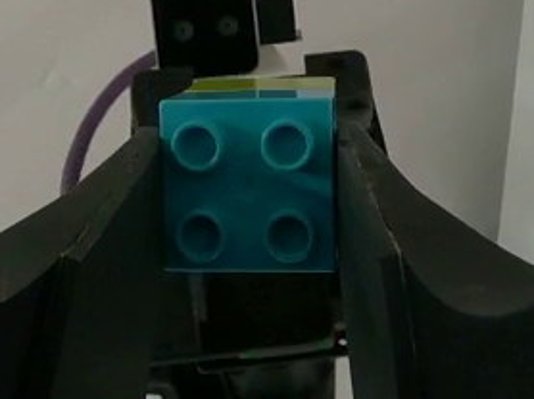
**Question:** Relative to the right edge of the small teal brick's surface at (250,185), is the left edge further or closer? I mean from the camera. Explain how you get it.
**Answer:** Normal (right, down, forward): [-0.14, 0.16, -0.98]
Result: further

